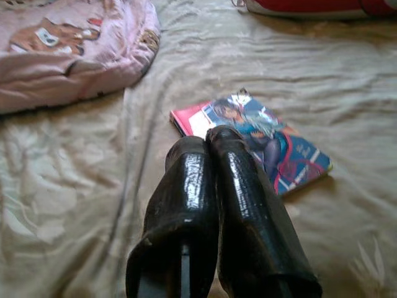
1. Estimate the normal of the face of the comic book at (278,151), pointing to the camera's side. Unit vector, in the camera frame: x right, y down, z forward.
x=-0.12, y=-0.69, z=-0.71
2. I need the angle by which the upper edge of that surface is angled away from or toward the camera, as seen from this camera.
44° away from the camera
